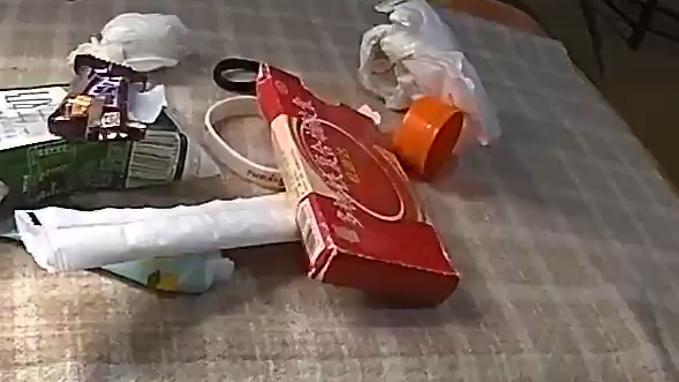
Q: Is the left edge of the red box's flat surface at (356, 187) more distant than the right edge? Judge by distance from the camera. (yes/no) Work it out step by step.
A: Normal (right, down, forward): [0.51, -0.71, -0.49]
Result: No
